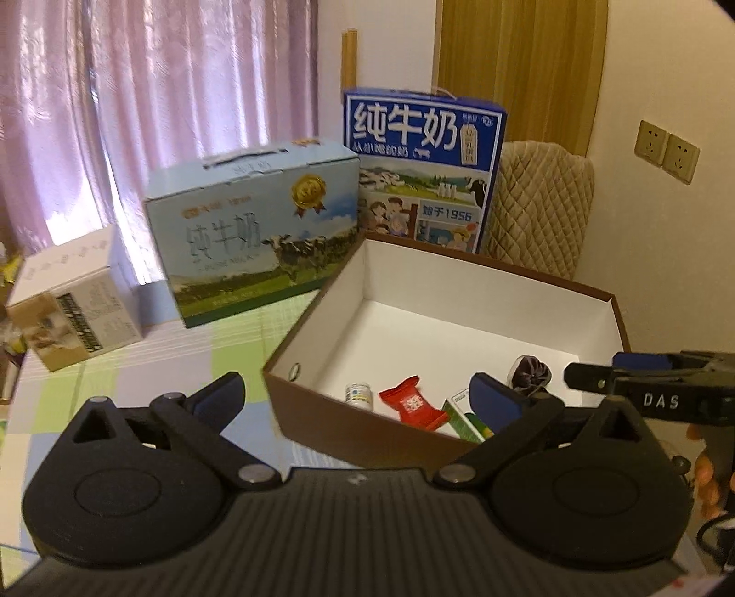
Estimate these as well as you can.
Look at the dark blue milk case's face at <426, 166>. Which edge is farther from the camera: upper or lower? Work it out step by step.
Normal (right, down, forward): (-0.19, 0.63, -0.76)
Result: Lower

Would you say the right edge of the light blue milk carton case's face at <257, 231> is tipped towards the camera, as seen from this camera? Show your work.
Normal (right, down, forward): (0.48, 0.60, -0.64)
Result: No

